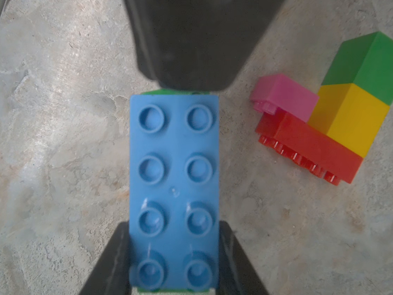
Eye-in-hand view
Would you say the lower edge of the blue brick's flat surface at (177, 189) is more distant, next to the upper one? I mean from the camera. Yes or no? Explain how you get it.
Normal (right, down, forward): [0.03, 0.11, -0.99]
Result: Yes

